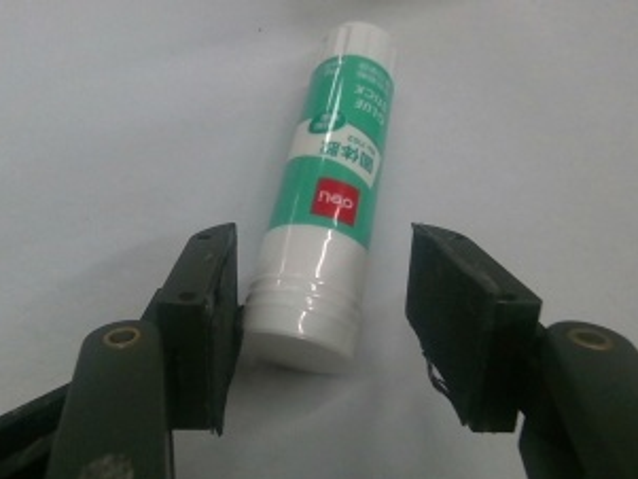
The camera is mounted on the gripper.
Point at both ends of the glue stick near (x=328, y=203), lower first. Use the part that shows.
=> (x=295, y=368) and (x=364, y=23)
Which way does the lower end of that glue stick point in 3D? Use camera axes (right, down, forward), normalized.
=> [-0.18, 0.88, -0.45]
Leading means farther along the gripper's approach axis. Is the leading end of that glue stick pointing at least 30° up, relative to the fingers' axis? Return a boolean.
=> true
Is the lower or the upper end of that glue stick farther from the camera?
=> upper
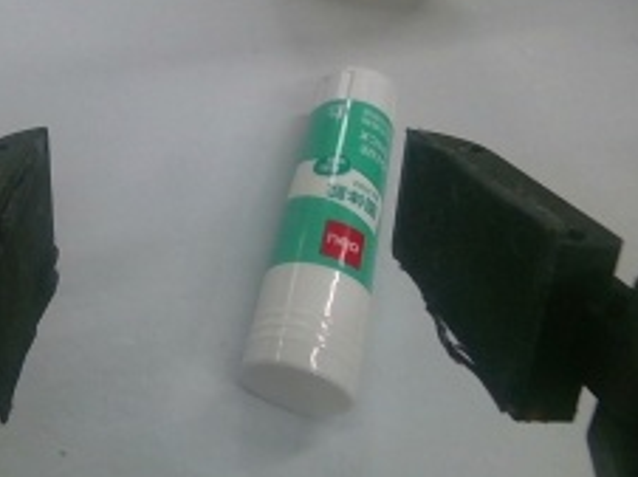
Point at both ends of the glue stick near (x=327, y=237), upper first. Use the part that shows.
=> (x=362, y=69) and (x=290, y=410)
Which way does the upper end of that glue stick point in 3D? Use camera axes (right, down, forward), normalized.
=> [0.19, -0.84, 0.52]
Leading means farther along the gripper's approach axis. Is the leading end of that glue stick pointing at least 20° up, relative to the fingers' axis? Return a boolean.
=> true
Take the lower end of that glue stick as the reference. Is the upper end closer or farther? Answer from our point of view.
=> farther
